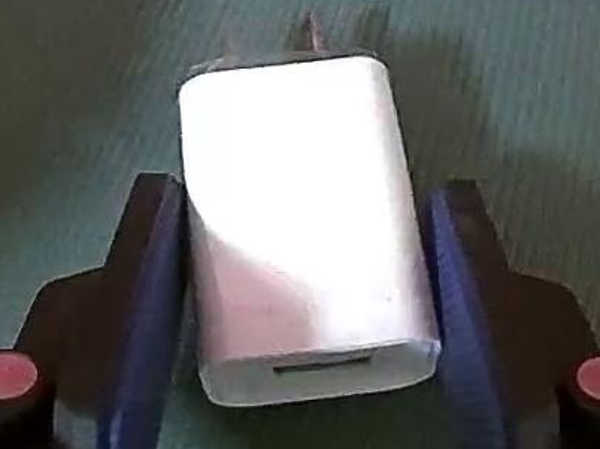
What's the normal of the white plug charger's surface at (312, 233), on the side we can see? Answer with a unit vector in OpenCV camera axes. x=-0.08, y=-0.37, z=-0.92
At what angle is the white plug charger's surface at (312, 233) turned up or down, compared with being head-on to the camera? up by 22 deg
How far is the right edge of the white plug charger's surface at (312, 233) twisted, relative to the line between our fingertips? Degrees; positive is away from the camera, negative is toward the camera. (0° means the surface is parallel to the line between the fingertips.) -5
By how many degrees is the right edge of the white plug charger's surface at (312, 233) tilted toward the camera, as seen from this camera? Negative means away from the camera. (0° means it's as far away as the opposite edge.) 4
